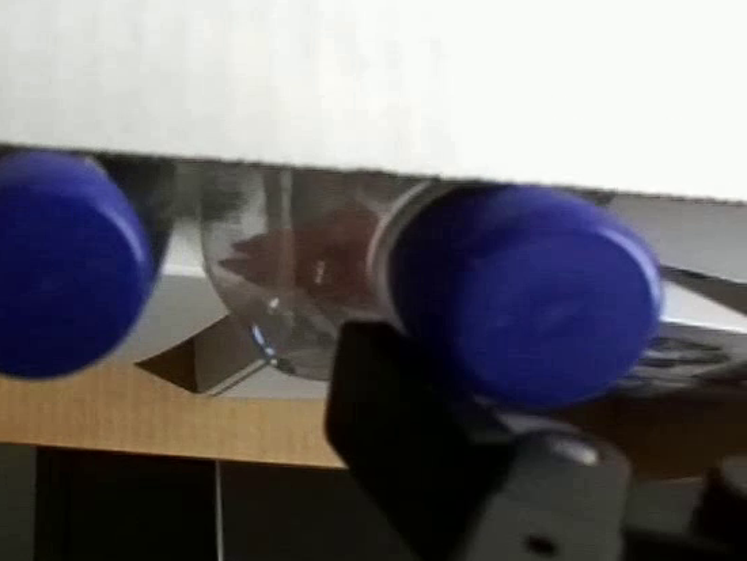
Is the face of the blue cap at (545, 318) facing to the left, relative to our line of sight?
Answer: no
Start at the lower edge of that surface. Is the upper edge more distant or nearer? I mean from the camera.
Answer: nearer
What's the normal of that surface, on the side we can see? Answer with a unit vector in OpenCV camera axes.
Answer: x=0.22, y=0.22, z=-0.95
